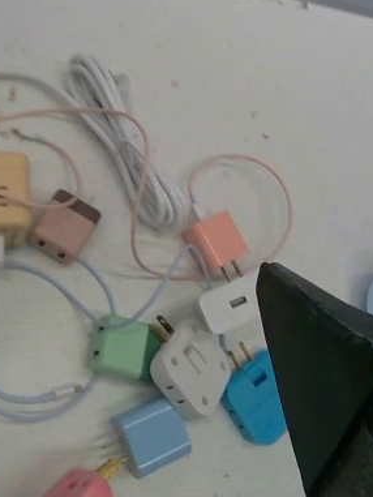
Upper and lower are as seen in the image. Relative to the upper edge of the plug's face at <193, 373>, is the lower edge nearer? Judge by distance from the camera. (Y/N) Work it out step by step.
Normal (right, down, forward): (0.70, -0.44, -0.56)
Result: Y
